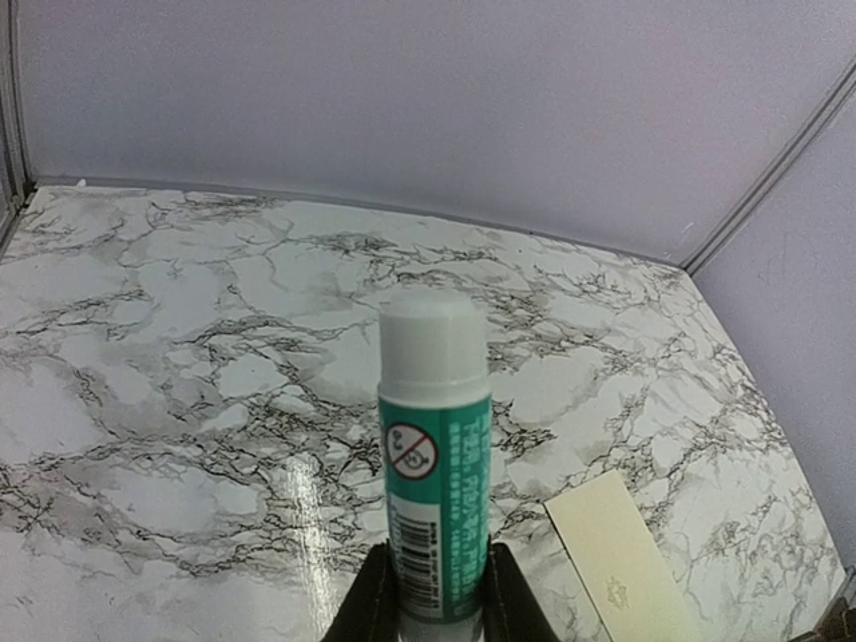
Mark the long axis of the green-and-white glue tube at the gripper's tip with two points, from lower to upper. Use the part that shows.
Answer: (438, 622) and (433, 291)
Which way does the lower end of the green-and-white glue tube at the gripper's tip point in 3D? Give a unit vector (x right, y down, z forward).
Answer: x=0.02, y=0.99, z=0.11
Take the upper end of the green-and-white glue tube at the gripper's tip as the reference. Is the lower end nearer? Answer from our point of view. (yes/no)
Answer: no
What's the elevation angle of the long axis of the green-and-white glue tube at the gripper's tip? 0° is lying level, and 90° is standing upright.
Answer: 44°
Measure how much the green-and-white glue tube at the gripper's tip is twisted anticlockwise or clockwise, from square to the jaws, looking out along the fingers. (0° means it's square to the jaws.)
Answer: 0°
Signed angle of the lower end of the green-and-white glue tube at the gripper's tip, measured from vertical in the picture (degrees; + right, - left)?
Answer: 1
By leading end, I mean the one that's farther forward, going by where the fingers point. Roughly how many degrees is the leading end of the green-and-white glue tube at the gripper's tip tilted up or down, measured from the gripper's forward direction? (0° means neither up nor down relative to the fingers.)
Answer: 73° up
